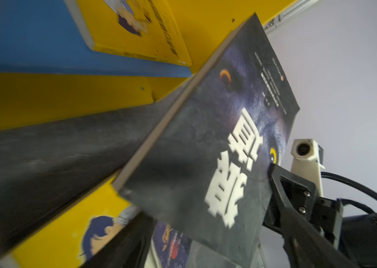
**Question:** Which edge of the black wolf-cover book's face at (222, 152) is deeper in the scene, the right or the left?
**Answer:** the right edge

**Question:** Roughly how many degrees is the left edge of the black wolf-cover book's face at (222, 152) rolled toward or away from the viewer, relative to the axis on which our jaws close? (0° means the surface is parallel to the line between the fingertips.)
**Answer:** 42 degrees toward the viewer

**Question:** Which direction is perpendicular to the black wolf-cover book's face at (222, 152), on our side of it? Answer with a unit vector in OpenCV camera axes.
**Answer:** x=0.55, y=-0.07, z=-0.83

